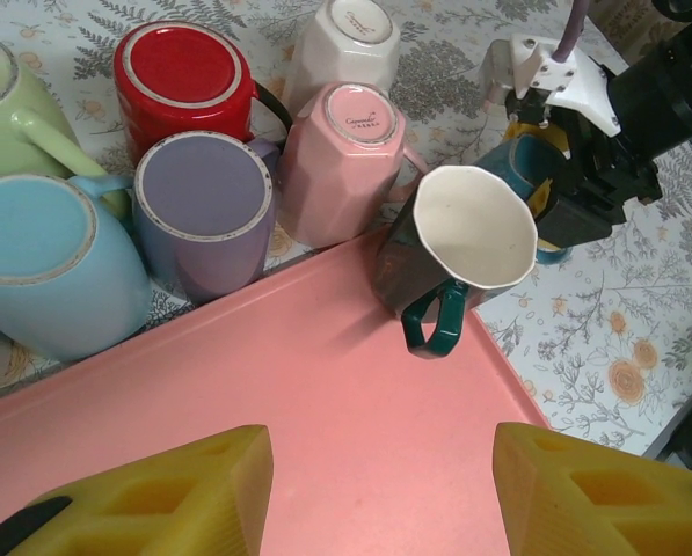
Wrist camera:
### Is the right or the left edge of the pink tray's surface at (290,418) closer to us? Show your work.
Normal (right, down, forward): (0.26, -0.36, -0.89)
Result: The left edge.

